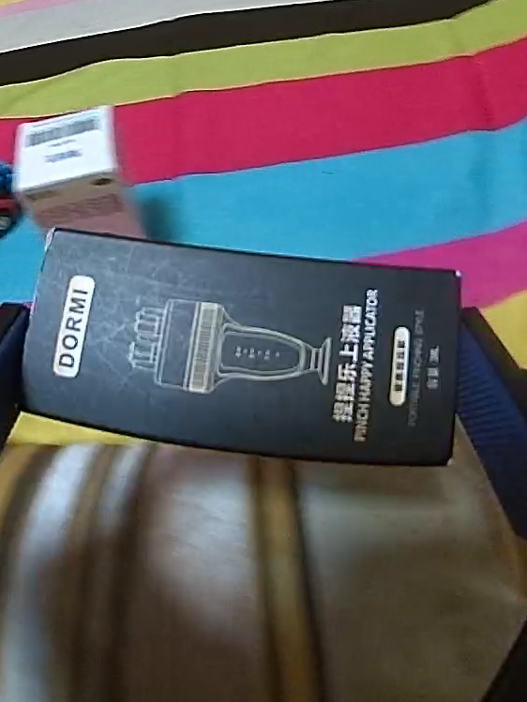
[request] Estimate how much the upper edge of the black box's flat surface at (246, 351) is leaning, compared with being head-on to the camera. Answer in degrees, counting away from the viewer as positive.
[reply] 8
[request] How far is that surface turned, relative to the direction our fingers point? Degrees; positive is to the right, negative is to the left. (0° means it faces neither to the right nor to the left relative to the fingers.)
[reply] -2
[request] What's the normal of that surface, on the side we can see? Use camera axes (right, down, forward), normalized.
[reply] (0.01, -0.14, -0.99)
